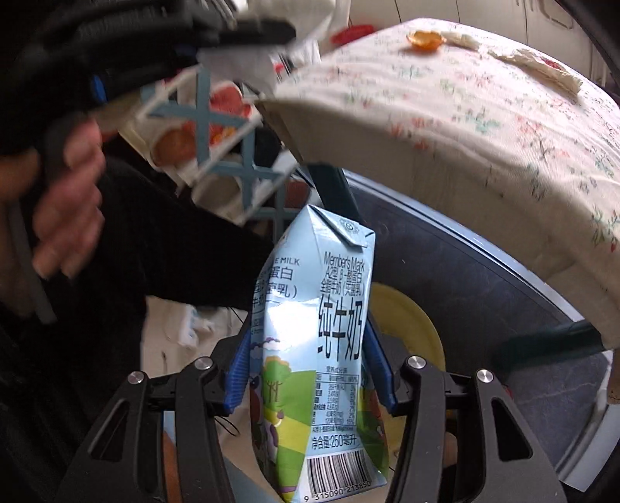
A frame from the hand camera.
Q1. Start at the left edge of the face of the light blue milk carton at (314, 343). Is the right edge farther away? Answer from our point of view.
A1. Yes.

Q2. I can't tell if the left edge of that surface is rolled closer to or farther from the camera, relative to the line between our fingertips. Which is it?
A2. Closer to the camera.

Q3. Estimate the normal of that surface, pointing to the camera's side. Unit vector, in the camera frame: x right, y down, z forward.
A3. [0.28, -0.37, -0.89]

